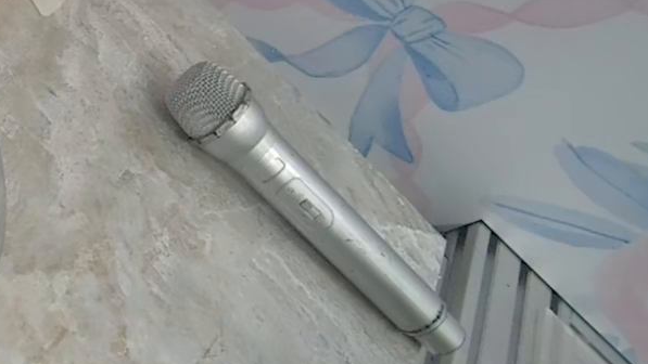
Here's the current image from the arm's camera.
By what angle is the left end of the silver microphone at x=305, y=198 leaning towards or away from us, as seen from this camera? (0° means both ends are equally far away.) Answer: towards us by 30°
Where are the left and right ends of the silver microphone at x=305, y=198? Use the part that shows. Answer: x=180, y=77 and x=458, y=347
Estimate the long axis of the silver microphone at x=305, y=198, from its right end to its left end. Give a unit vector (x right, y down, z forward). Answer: (-0.61, -0.64, -0.47)
